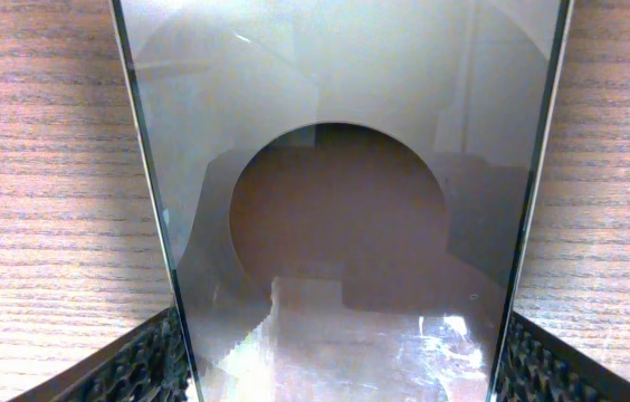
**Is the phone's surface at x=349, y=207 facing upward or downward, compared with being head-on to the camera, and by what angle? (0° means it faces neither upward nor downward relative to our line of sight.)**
Downward by 22 degrees.

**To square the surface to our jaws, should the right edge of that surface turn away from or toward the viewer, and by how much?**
0 degrees.

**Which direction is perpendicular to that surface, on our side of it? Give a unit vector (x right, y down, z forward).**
(-0.10, 0.35, -0.93)

